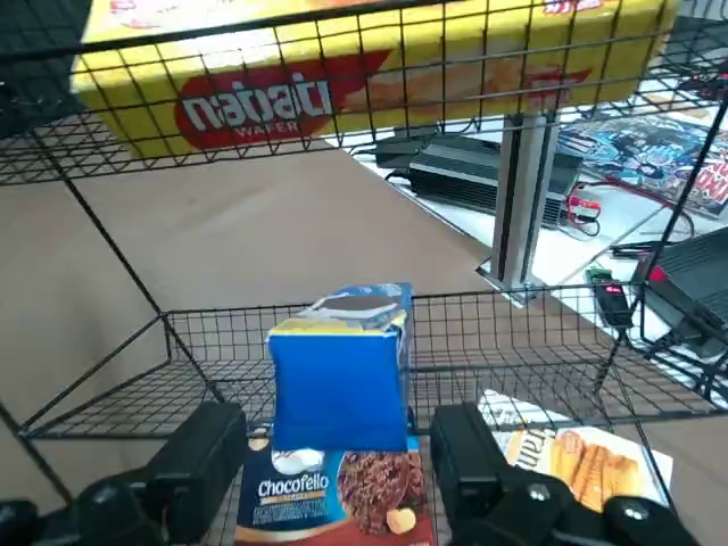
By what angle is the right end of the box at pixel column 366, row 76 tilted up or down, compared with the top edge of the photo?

Up by 8°

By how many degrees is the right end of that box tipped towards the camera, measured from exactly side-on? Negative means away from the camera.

6

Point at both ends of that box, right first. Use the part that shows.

column 671, row 36 and column 81, row 116

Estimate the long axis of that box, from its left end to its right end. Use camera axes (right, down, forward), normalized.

x=0.99, y=-0.08, z=-0.12

